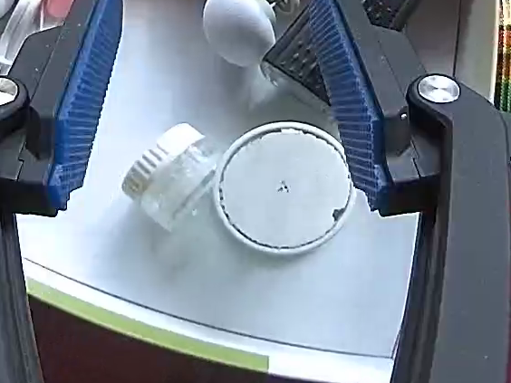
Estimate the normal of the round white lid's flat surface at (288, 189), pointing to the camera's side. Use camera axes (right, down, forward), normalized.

(-0.03, -0.10, -0.99)

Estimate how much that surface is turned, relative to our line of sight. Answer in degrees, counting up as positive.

6

